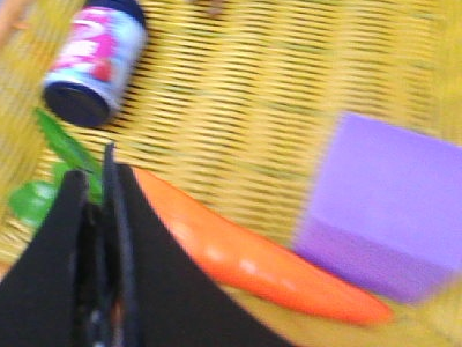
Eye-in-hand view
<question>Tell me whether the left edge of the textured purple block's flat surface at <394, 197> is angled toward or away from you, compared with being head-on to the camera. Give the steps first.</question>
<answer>Normal (right, down, forward): [0.12, -0.43, -0.89]
Result: toward</answer>
